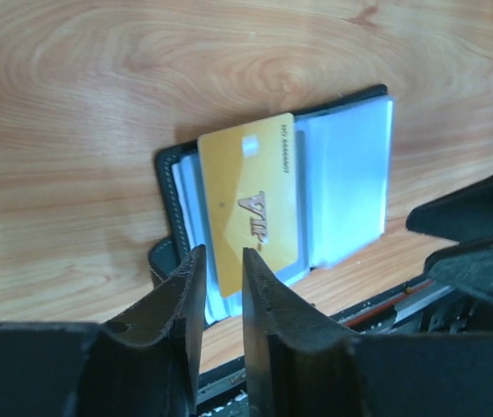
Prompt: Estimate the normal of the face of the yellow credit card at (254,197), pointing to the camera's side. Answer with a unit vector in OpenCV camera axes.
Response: x=0.58, y=0.30, z=-0.76

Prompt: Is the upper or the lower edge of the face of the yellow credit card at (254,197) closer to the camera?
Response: The upper edge

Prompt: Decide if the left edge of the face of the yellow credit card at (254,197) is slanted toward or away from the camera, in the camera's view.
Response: Toward the camera

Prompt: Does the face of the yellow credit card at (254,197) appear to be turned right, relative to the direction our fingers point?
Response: Yes

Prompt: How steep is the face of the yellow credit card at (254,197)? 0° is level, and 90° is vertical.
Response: 1 deg

